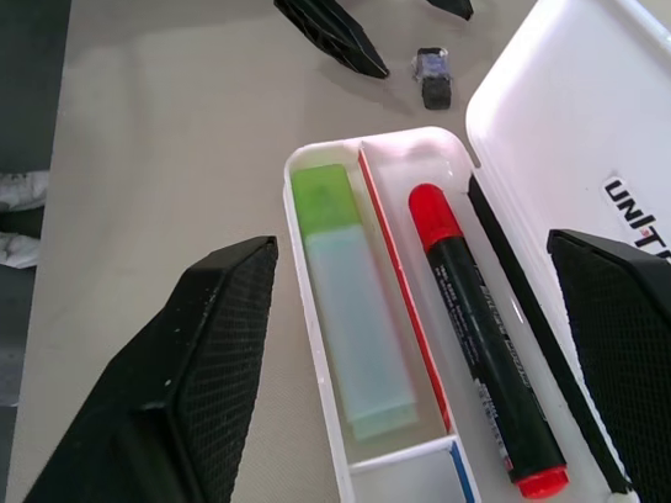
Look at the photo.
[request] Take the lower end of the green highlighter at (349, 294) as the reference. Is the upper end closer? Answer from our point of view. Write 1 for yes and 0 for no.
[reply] 0
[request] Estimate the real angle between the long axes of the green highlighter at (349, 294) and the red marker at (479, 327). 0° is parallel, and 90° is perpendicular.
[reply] 5°.
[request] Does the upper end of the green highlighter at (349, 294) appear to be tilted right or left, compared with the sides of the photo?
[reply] Left.
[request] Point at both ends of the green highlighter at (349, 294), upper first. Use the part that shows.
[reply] (312, 167) and (388, 432)
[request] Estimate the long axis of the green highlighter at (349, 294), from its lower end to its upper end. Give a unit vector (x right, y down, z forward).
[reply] [-0.25, -0.86, 0.45]
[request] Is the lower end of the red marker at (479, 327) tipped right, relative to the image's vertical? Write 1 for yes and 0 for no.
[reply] 1
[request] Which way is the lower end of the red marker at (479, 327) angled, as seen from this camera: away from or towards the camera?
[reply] Towards the camera.
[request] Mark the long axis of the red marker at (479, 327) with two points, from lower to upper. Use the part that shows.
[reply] (551, 495) and (418, 186)
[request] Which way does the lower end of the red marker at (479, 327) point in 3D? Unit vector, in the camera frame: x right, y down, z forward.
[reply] [0.23, 0.82, -0.52]
